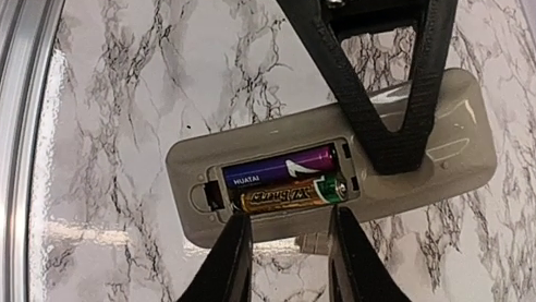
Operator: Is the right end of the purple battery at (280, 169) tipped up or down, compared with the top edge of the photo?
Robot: up
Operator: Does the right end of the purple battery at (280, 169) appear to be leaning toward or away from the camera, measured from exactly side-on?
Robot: toward
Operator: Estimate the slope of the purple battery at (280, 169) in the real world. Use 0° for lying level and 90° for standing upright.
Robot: 35°
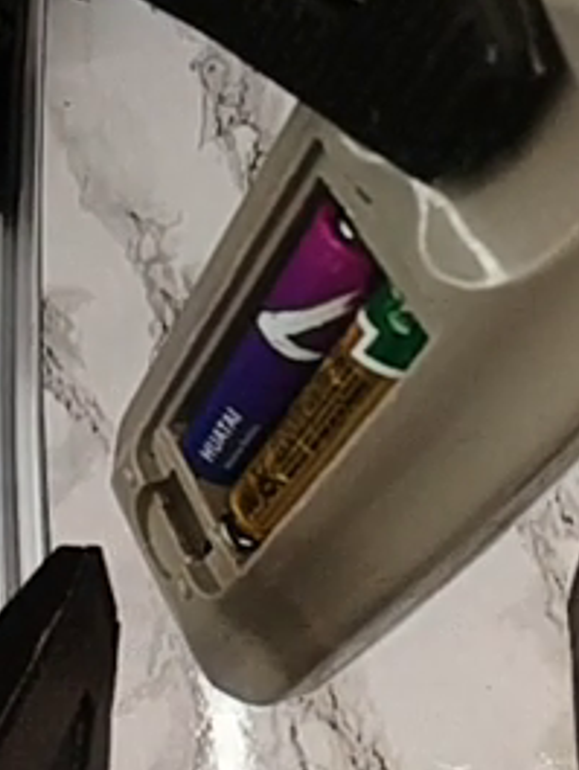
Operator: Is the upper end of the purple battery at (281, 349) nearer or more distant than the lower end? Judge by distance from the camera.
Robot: nearer
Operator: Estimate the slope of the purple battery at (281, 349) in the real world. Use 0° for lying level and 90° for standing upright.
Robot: 46°
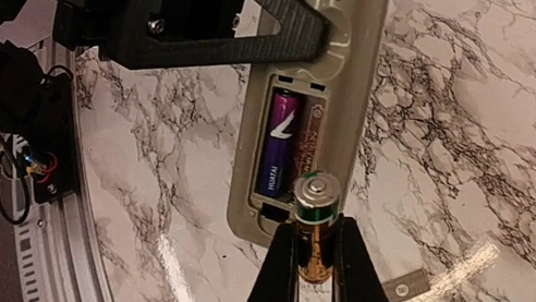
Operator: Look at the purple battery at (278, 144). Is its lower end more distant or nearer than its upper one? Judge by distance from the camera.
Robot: more distant
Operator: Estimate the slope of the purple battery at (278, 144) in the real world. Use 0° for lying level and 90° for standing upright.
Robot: 39°
